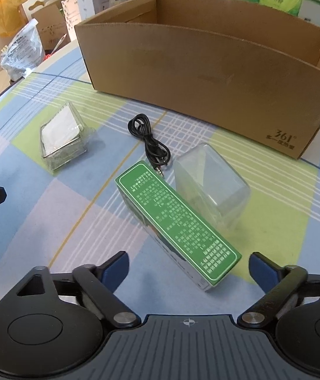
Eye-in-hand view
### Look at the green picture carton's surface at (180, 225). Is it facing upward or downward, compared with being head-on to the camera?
up

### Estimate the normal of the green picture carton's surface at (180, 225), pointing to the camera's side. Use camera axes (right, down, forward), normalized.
x=-0.13, y=-0.46, z=-0.88

